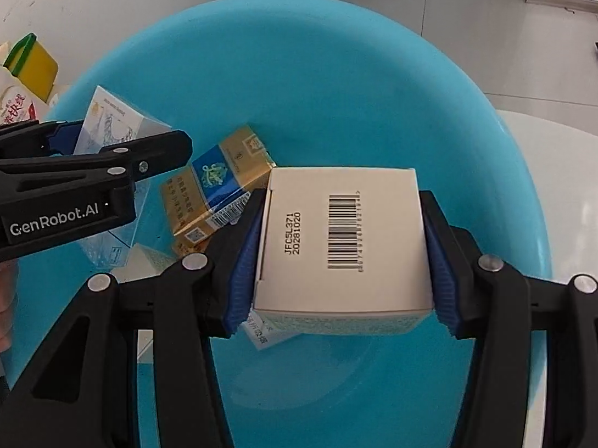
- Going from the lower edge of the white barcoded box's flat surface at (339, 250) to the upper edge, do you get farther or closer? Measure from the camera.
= Farther
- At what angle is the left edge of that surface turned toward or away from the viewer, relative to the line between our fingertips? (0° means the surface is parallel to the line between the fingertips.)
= 2° away
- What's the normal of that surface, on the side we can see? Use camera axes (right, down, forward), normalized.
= (-0.12, -0.45, -0.89)
